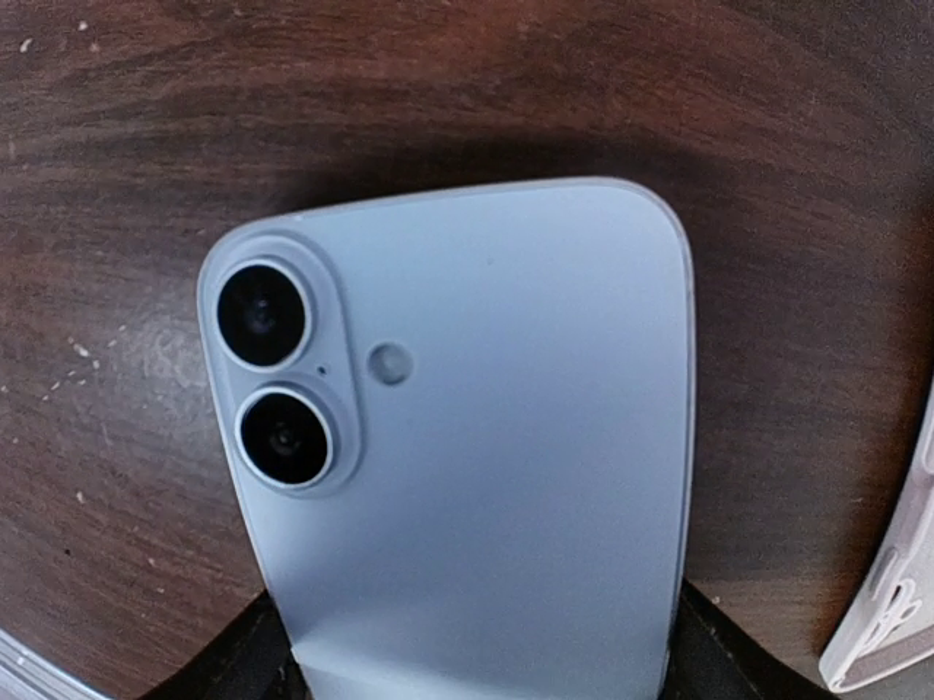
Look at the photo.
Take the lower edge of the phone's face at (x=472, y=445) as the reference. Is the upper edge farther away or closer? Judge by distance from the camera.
Closer
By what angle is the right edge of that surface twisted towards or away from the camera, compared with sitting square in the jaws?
2° towards the camera
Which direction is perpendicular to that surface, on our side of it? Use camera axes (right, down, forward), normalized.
(-0.05, 0.20, -0.98)
